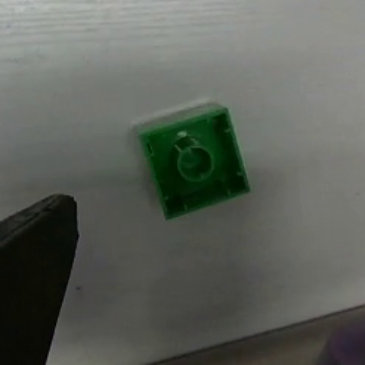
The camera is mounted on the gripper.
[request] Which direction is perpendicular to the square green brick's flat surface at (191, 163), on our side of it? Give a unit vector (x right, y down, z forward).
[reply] [0.14, 0.29, -0.95]
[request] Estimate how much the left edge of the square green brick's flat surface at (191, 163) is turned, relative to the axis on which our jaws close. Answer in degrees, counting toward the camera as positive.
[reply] 15
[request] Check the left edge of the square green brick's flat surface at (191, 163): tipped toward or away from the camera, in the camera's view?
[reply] Toward the camera.
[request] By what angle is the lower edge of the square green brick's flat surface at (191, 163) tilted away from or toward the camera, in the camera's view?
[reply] 15° away from the camera.
